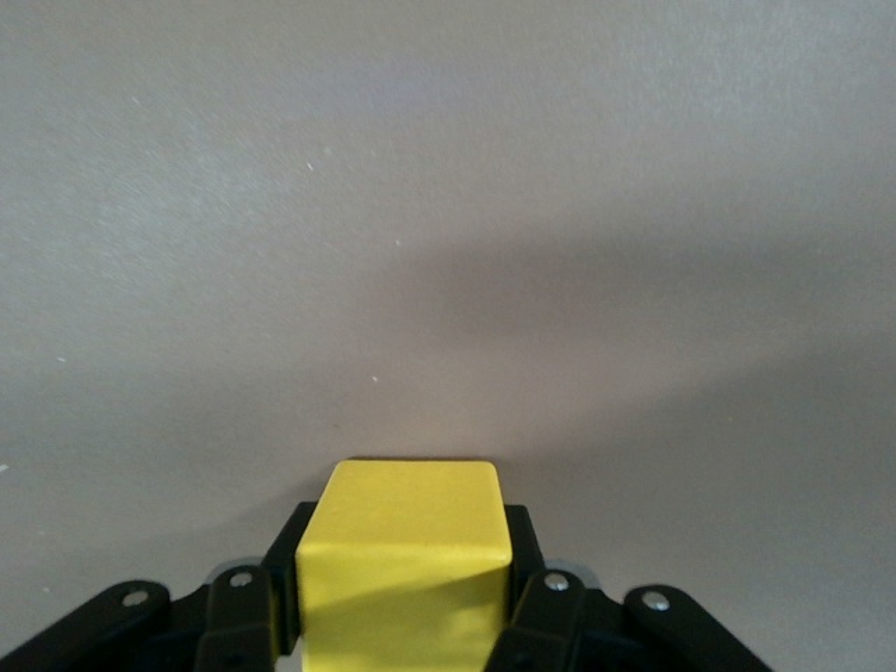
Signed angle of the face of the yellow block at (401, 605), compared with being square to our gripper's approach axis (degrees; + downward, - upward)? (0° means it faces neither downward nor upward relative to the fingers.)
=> 3
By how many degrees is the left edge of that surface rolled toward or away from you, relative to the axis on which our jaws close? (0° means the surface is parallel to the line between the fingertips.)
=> away by 1°
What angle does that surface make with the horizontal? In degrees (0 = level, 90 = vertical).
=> 2°
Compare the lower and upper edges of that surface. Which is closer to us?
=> upper
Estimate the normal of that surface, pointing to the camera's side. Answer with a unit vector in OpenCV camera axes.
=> [-0.01, 0.16, -0.99]
